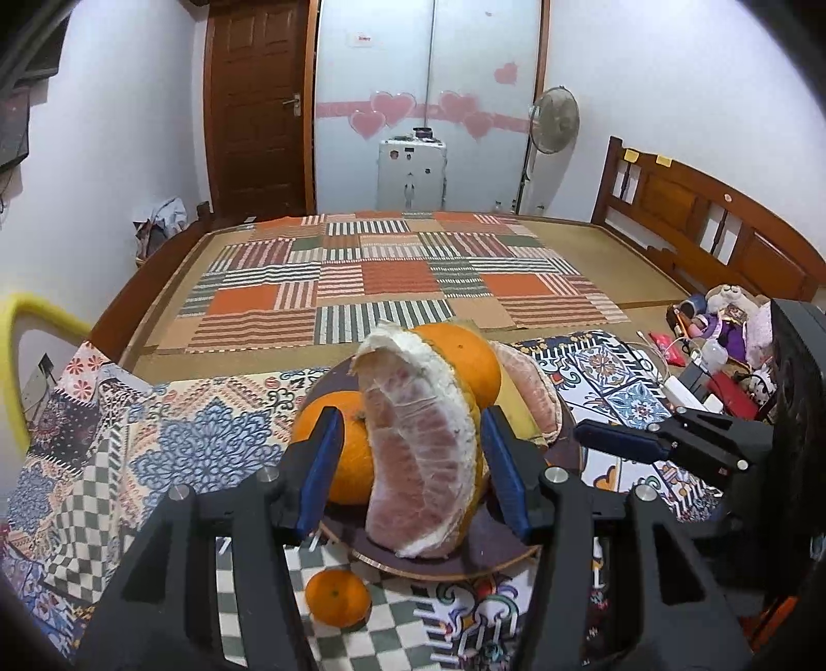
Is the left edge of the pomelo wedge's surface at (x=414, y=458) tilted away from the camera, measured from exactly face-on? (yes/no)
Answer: Yes.
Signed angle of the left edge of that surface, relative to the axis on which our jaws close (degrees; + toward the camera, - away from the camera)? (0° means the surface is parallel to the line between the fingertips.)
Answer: -20
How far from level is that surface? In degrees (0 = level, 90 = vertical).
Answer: 57 degrees.
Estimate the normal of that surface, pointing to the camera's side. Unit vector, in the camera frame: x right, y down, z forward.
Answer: (-0.34, 0.04, -0.94)
